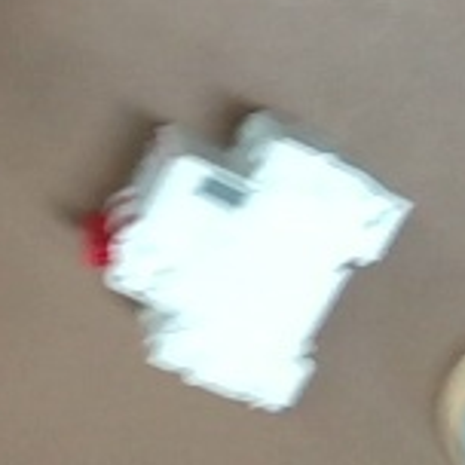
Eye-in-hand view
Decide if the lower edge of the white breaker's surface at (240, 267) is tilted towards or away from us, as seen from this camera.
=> Away from us
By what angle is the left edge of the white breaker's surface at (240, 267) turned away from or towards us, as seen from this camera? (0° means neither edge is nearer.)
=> 10 degrees towards us
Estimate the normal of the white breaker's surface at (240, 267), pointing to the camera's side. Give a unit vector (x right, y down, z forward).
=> x=0.16, y=0.34, z=-0.93
